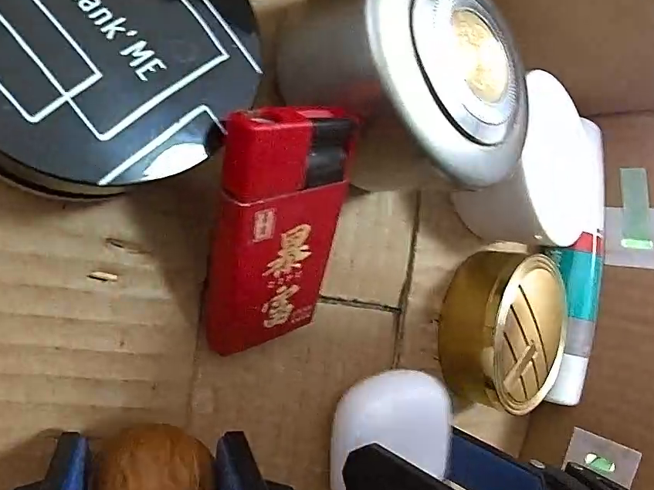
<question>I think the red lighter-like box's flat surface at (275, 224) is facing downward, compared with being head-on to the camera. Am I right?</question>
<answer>yes</answer>
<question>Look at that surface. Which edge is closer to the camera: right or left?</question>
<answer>left</answer>
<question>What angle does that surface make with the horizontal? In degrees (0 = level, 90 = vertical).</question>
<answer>27 degrees</answer>
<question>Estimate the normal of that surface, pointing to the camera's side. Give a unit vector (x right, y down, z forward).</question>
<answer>(0.63, 0.47, -0.61)</answer>
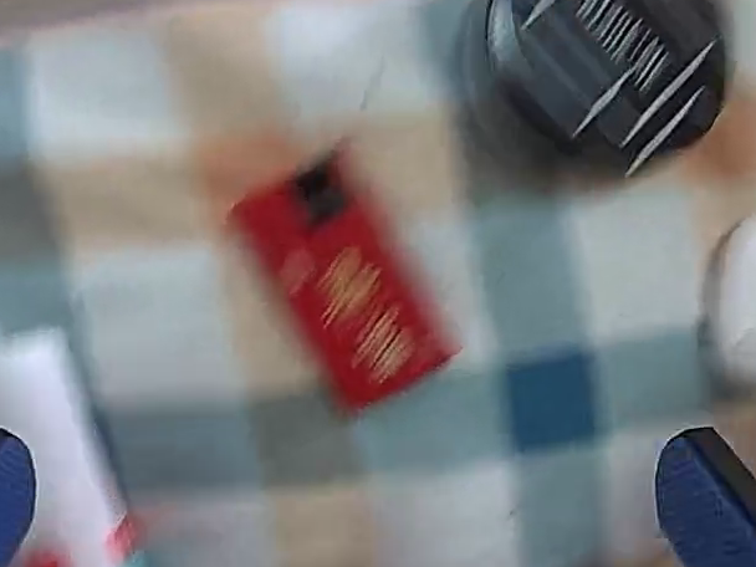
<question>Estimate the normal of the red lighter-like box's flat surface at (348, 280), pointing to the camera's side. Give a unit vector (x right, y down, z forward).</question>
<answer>(0.10, 0.06, -0.99)</answer>
